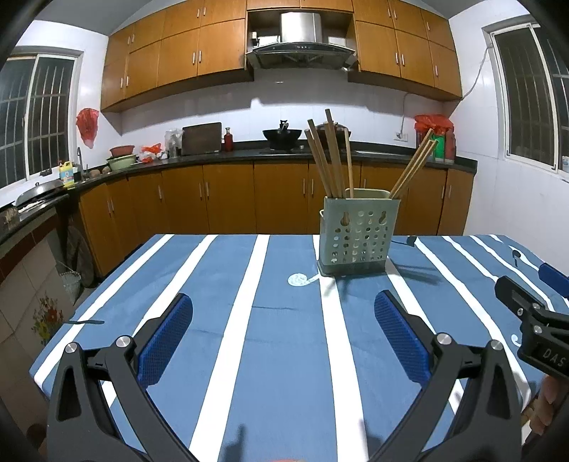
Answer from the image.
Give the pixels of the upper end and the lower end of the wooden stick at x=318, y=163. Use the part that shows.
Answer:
x=306, y=129 and x=330, y=197
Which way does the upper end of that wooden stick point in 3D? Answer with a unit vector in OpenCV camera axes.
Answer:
x=-0.37, y=-0.68, z=-0.63
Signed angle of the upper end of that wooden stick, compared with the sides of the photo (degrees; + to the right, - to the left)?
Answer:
-19
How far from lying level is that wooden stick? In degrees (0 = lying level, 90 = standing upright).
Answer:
62 degrees
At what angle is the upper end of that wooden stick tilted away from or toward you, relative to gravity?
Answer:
toward me by 22 degrees
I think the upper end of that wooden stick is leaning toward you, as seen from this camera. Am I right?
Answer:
yes
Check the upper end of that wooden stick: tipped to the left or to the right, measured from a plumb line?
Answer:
to the left
